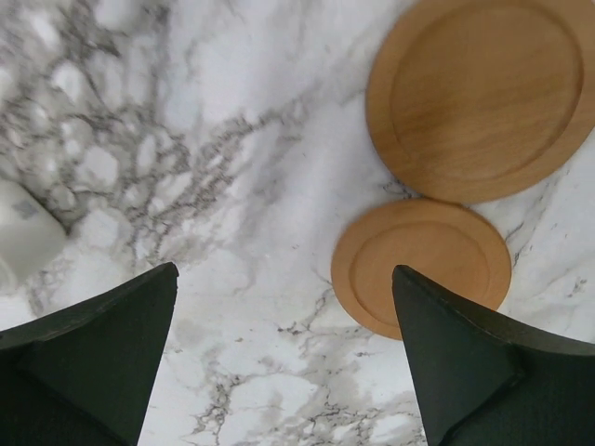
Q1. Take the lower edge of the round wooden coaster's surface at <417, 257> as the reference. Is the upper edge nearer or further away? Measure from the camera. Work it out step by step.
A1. Normal (right, down, forward): x=-0.20, y=0.47, z=-0.86
Result: Nearer

